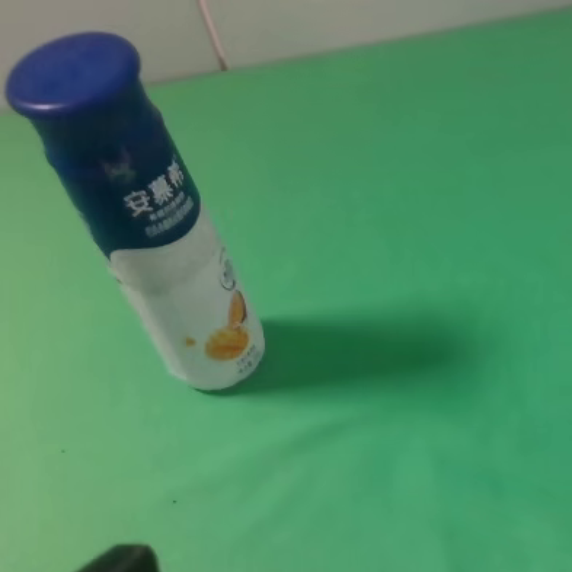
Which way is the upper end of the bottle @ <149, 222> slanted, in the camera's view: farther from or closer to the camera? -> closer
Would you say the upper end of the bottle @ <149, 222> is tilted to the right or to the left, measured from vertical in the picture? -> left
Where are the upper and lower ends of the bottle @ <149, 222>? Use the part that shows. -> <59, 38> and <229, 386>
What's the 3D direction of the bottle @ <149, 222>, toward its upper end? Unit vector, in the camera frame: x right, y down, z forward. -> (-0.22, -0.66, -0.72)
